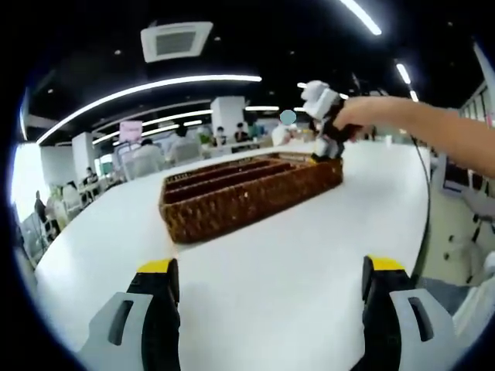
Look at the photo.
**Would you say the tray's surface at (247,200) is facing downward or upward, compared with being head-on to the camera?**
down

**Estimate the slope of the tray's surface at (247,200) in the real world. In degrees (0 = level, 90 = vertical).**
88 degrees

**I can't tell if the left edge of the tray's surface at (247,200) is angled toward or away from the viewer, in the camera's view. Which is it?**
toward

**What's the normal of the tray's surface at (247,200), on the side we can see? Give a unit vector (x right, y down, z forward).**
x=0.45, y=0.16, z=-0.88

